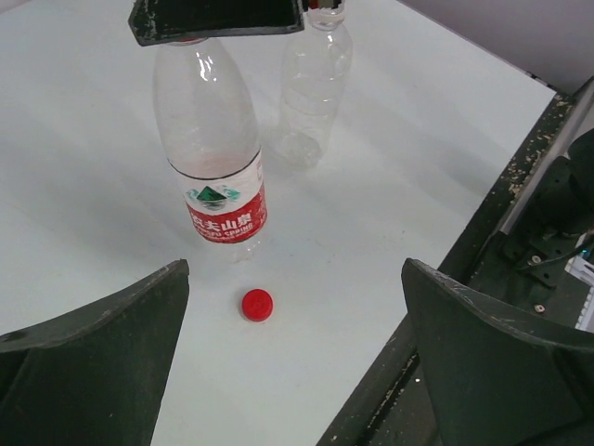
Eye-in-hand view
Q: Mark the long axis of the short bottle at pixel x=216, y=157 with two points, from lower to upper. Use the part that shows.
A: x=238, y=260 and x=190, y=40
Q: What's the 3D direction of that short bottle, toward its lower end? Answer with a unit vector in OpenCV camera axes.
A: x=0.02, y=0.69, z=0.73
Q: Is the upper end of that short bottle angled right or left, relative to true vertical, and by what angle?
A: 2° left.
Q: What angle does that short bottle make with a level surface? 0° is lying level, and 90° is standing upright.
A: 72°.
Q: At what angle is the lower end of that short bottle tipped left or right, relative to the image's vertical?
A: 12° right.
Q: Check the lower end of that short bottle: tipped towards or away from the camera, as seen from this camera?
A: Away.
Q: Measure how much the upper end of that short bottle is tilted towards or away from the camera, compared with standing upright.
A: 17° away.
